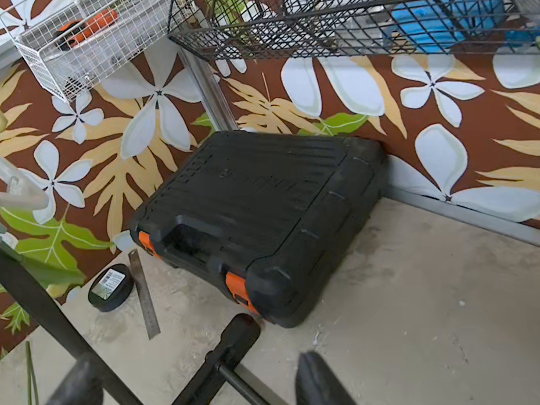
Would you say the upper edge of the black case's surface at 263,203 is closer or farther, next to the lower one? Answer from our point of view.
farther
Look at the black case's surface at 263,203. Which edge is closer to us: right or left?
right
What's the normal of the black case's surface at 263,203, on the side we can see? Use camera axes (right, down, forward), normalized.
x=-0.36, y=-0.72, z=-0.59
